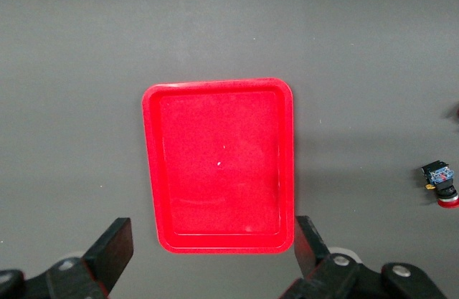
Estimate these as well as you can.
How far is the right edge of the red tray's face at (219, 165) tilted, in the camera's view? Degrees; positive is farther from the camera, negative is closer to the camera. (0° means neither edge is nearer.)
-7
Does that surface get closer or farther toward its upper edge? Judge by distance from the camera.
closer
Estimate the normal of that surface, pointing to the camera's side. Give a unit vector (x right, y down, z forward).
(-0.08, 0.26, -0.96)
